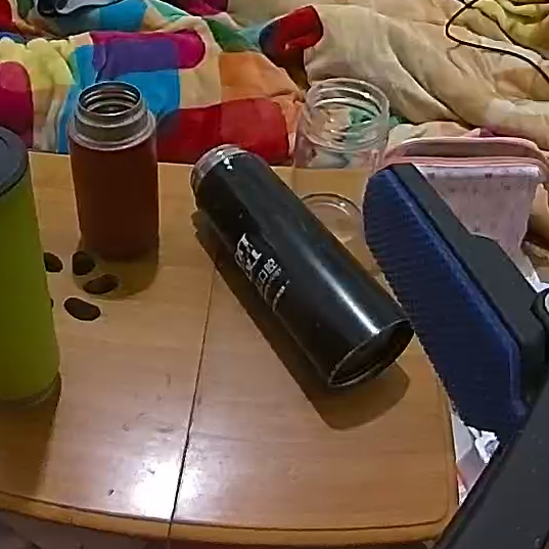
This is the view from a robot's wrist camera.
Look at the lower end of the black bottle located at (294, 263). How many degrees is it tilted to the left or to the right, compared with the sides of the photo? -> To the right by 37°.
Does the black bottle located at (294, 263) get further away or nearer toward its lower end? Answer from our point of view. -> Nearer.
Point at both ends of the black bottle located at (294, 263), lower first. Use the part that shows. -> (378, 373) and (208, 151)
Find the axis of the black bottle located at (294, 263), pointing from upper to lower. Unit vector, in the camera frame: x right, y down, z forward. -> x=0.49, y=0.69, z=-0.54
